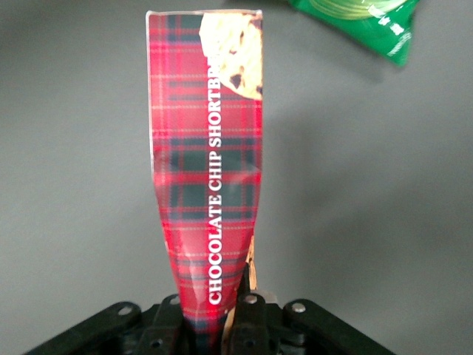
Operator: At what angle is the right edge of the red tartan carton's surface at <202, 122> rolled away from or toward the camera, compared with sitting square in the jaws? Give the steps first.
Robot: Normal (right, down, forward): x=-0.01, y=0.04, z=-1.00
Line between the fingertips: x=1.00, y=-0.01, z=0.00
Result: 0°
